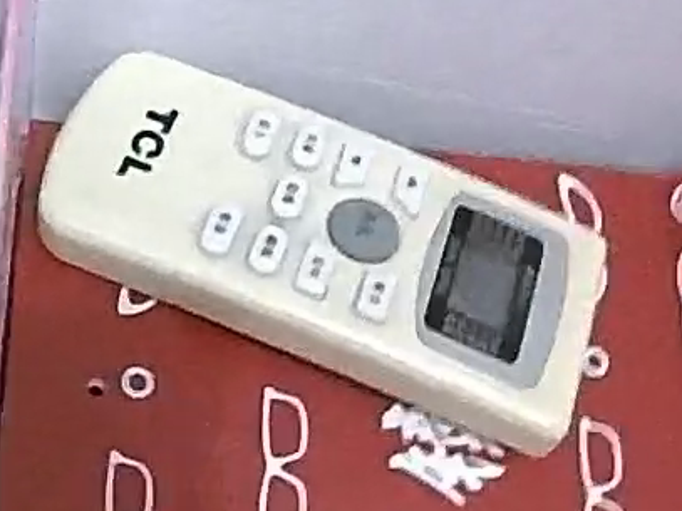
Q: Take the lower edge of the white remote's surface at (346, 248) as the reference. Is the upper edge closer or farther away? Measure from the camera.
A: farther away
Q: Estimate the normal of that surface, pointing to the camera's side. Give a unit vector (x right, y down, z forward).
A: x=0.21, y=-0.50, z=-0.84
